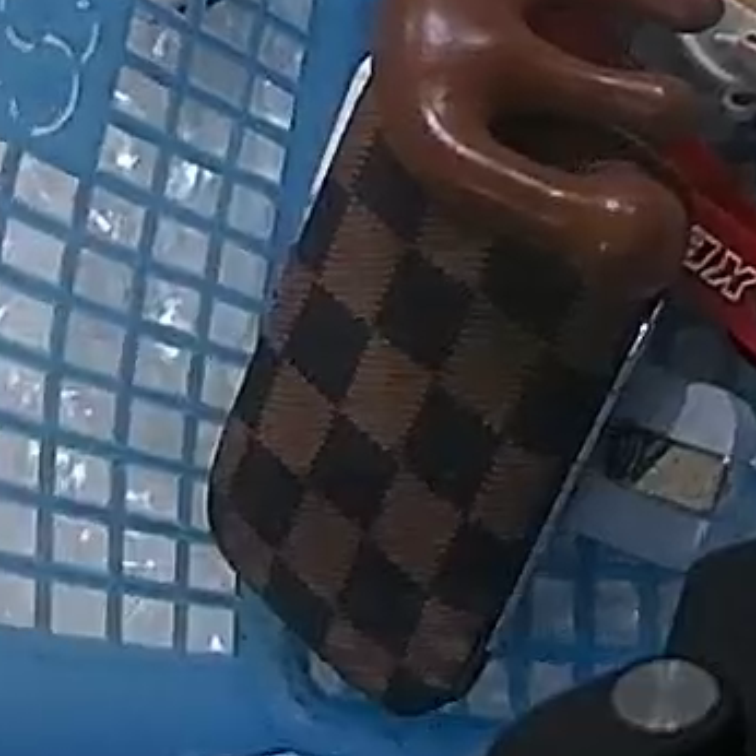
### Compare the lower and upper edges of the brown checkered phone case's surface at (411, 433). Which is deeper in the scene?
lower

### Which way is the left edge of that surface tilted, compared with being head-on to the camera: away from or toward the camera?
away

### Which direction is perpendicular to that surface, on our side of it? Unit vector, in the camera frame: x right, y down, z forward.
(-0.57, 0.14, -0.81)

